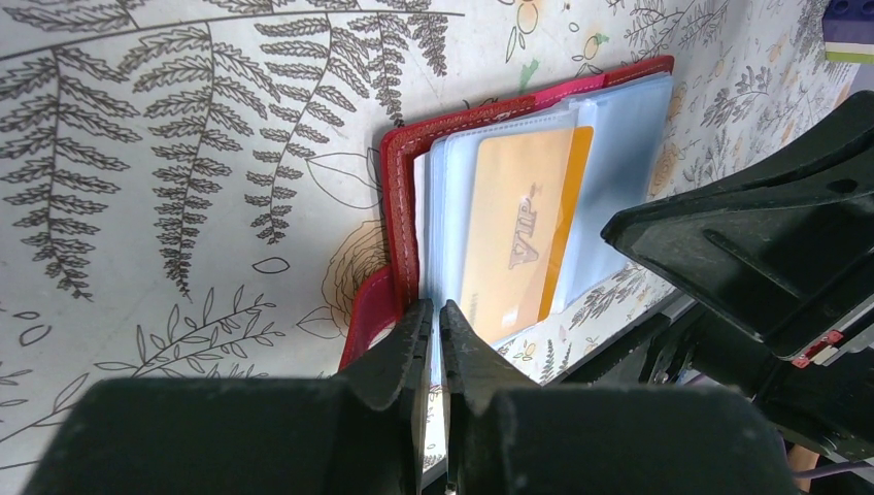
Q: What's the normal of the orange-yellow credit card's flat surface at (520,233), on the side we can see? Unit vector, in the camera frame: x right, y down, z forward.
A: (0.62, 0.39, -0.67)
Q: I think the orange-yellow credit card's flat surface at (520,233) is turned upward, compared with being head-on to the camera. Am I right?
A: no
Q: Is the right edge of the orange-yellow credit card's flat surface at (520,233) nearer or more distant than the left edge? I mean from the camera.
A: more distant
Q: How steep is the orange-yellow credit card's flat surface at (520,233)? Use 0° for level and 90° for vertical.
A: 1°
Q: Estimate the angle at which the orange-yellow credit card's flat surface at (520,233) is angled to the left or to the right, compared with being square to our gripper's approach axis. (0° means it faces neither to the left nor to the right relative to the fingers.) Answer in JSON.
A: {"direction": "right", "degrees": 41}
